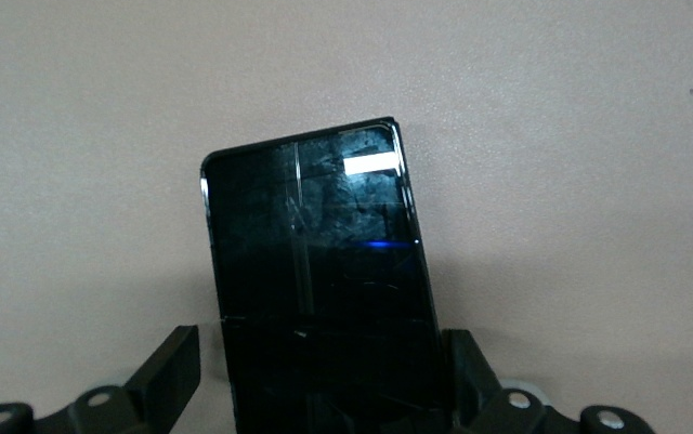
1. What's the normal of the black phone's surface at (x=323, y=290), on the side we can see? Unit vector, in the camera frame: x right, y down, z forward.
(-0.10, 0.02, -1.00)
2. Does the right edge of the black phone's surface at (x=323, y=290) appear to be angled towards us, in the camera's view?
Yes.
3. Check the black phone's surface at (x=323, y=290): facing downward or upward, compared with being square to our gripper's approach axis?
Up.
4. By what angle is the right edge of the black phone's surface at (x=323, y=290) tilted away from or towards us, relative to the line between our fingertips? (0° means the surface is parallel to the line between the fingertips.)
Towards by 5°.
